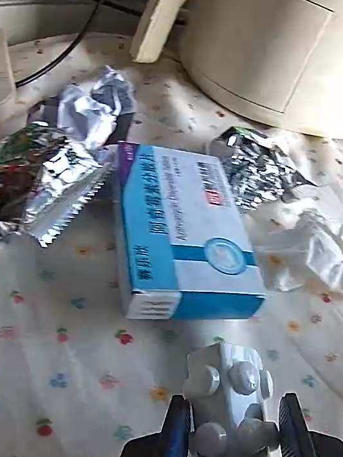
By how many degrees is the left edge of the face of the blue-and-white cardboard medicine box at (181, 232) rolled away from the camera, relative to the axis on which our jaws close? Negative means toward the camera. -23
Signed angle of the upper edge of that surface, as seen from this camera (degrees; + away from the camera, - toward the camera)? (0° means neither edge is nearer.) 44
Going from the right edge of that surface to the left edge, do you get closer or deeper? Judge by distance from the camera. closer
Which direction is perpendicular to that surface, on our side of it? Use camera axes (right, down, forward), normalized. (0.30, -0.67, -0.68)
